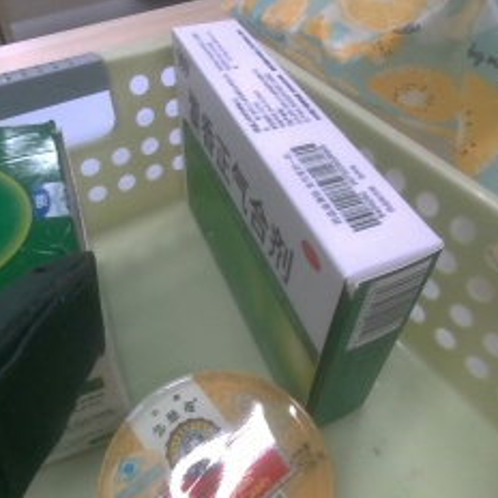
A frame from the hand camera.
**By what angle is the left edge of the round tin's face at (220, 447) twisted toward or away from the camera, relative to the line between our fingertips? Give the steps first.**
Normal (right, down, forward): x=0.04, y=-0.62, z=-0.79
Line between the fingertips: x=1.00, y=0.00, z=-0.03
Result: 4 degrees toward

